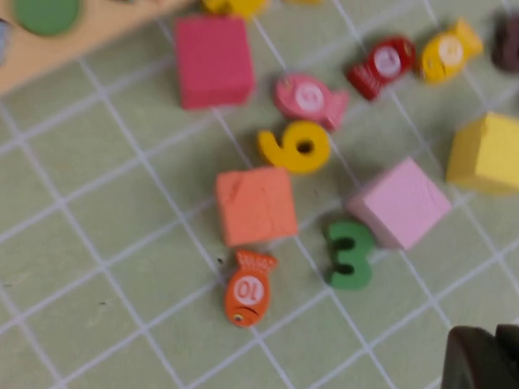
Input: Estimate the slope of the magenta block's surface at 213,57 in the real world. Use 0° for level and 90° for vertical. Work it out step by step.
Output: Normal (right, down, forward): x=0.09, y=-0.22, z=-0.97
Up: x=0.14, y=-0.19, z=-0.97
Result: 3 deg
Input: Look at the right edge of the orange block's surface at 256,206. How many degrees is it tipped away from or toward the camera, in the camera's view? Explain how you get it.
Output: Normal (right, down, forward): x=0.12, y=-0.19, z=-0.97
Result: 7 deg away
